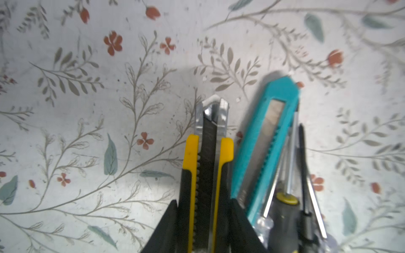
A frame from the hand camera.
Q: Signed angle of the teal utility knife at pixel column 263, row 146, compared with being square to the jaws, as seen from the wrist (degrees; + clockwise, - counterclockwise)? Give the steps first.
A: Ends: upper column 286, row 72; lower column 240, row 218
Axis, lower to upper (right, down, forward): [0.28, -0.95, -0.09]
Fingers: [-0.01, -0.45, 0.89]
Result: 18
